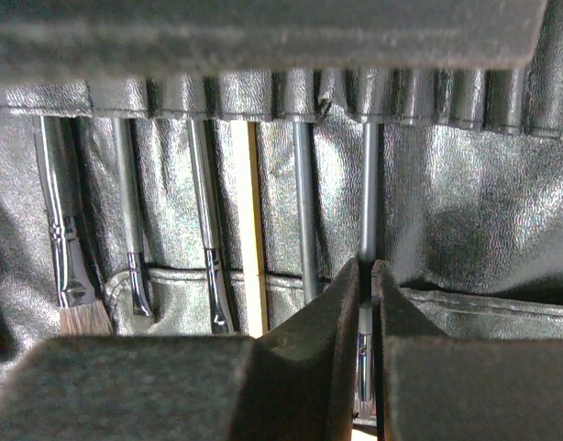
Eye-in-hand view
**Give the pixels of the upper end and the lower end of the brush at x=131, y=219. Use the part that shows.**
x=120, y=118 and x=142, y=318

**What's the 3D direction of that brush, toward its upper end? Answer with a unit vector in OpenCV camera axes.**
(-0.01, -0.96, -0.27)

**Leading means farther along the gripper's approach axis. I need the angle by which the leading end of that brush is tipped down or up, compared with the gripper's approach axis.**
55° up

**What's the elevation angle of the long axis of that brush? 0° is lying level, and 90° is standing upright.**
5°

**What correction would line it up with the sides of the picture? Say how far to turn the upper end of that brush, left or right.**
turn it 6° right

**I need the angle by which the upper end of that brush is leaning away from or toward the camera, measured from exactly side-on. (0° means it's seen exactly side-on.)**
15° toward the camera

